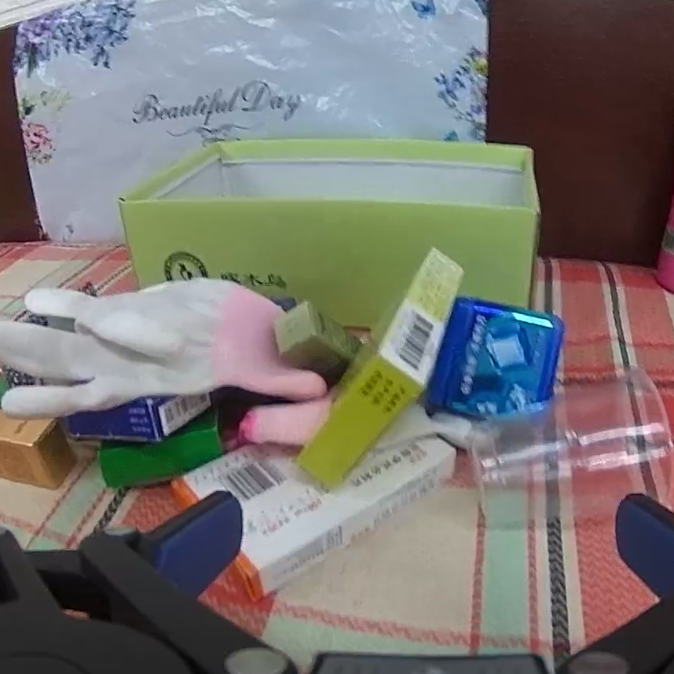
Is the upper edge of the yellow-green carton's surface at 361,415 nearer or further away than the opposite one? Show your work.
Normal (right, down, forward): x=-0.42, y=0.38, z=-0.83
Result: Nearer
